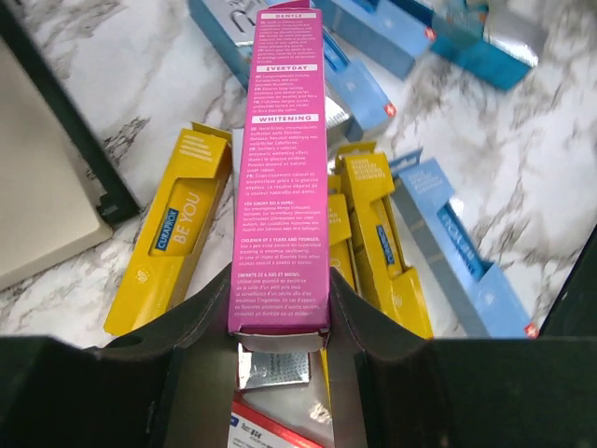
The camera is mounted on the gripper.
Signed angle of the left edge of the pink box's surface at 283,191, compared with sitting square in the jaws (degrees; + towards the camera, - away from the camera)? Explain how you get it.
Normal (right, down, forward): x=-0.05, y=-0.46, z=-0.89
Line between the fingertips: x=1.00, y=0.00, z=-0.01
Result: -2

